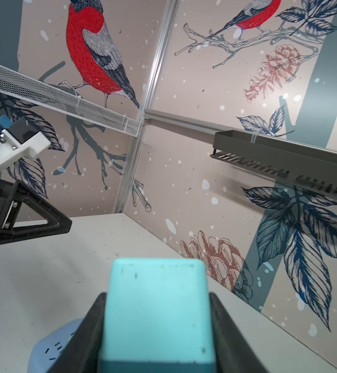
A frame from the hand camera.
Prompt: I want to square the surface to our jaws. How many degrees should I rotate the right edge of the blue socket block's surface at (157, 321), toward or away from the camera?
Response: Turn it 3° away from the camera

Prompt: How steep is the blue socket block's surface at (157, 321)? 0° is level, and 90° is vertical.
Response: 50°

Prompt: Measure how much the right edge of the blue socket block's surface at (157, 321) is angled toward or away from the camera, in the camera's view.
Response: 2° toward

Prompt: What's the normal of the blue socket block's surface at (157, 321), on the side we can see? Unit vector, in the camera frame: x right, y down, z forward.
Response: [0.01, -0.52, -0.85]

